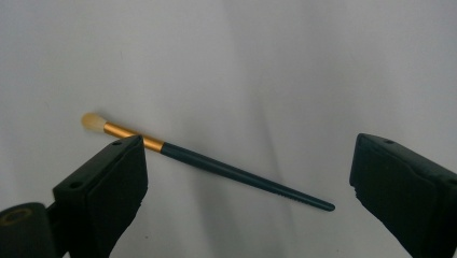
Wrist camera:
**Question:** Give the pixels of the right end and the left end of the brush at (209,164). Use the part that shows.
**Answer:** (334,209) and (82,117)

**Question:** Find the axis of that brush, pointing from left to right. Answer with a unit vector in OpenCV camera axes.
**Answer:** (0.93, 0.36, 0.07)

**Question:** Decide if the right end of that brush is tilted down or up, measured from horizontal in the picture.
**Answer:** Down.

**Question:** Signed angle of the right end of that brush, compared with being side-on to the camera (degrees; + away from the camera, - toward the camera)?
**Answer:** 4

